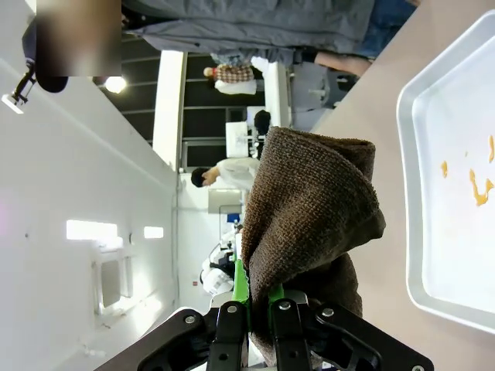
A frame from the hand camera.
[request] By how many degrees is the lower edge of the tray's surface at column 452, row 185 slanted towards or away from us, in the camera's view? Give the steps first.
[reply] Normal (right, down, forward): x=-1.00, y=0.00, z=-0.06
Result: 0°
